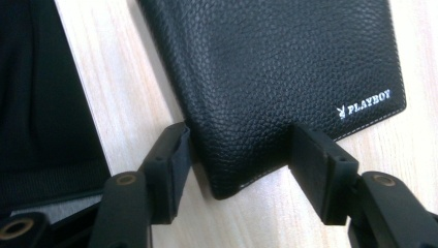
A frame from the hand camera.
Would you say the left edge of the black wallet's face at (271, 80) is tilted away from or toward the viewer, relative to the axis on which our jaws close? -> Toward the viewer
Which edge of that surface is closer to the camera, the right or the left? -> The left edge
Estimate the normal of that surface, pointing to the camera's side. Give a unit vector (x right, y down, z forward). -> x=0.22, y=0.05, z=-0.98
